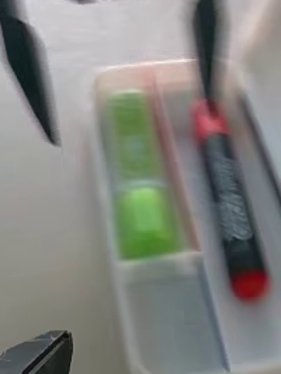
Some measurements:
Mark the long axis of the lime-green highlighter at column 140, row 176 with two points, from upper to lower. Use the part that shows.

column 127, row 90 and column 152, row 256

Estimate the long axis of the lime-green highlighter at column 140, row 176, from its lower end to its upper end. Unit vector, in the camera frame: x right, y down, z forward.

x=-0.10, y=-0.68, z=0.73

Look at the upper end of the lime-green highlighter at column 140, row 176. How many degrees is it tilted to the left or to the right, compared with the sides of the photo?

left by 8 degrees

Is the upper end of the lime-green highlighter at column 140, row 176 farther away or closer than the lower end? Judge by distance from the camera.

farther away

